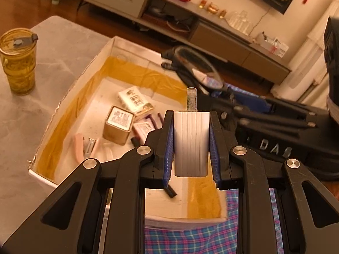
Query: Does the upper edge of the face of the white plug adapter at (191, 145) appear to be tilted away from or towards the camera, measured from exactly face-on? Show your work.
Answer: Normal (right, down, forward): [-0.13, 0.21, -0.97]
Result: Towards
